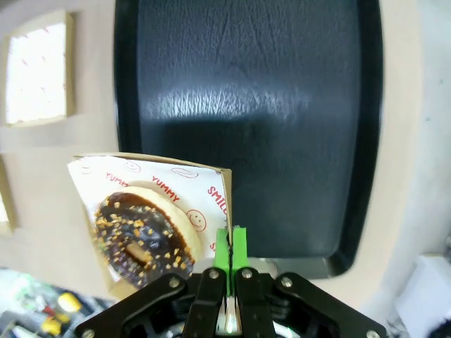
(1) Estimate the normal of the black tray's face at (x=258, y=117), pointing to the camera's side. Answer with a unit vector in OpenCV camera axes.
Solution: (-0.06, 0.29, -0.95)
